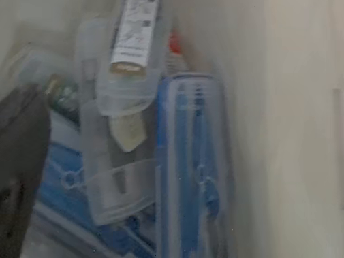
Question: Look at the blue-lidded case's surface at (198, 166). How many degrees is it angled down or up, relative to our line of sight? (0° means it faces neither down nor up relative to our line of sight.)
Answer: 0 degrees

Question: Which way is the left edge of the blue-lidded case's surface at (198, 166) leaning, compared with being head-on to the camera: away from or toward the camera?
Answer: toward

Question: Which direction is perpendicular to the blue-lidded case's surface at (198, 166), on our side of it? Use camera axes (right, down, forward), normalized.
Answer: x=0.17, y=-0.06, z=-0.98

